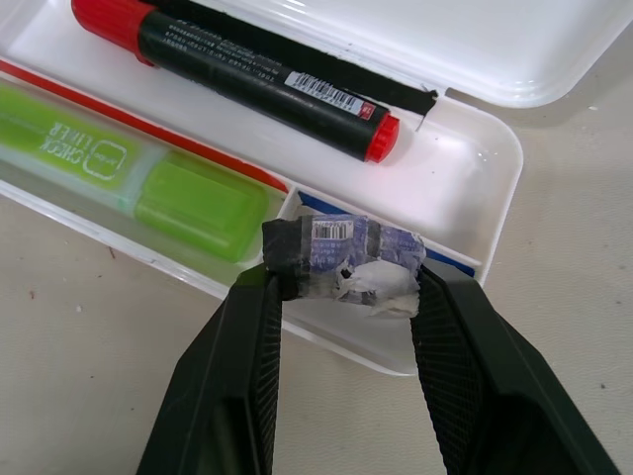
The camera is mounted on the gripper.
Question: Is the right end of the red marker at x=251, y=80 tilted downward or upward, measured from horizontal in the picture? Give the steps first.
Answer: Ends: right x=394, y=144; left x=72, y=0
Result: down

